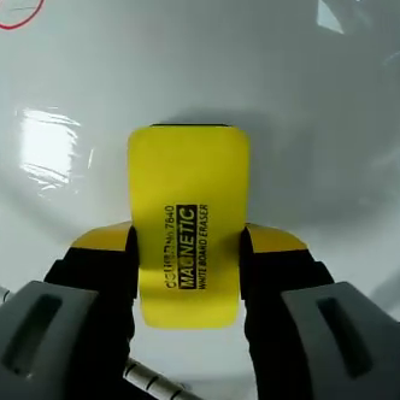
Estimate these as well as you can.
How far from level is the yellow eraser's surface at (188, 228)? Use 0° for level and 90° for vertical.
4°
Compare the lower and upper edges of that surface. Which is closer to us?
upper
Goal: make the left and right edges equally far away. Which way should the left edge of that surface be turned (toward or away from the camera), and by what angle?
0°
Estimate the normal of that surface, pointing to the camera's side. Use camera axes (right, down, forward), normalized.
[0.04, 0.28, -0.96]
